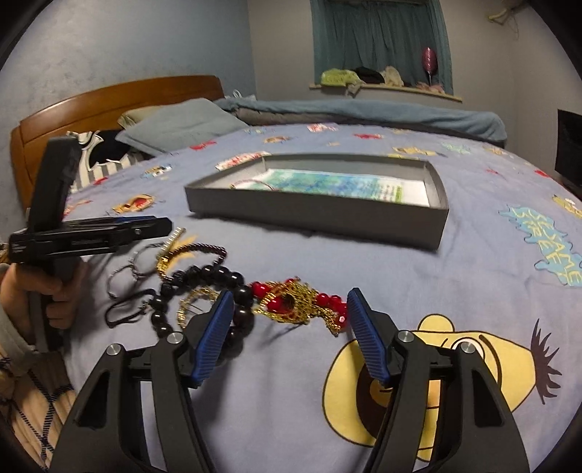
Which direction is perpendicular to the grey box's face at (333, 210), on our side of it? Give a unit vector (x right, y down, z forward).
[-0.46, 0.52, -0.72]

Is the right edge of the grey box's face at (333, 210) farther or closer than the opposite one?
Closer

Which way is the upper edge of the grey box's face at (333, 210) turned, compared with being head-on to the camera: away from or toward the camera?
Toward

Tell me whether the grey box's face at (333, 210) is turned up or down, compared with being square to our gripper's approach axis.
Down

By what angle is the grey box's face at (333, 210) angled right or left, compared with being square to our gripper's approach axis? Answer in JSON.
{"direction": "left", "degrees": 30}

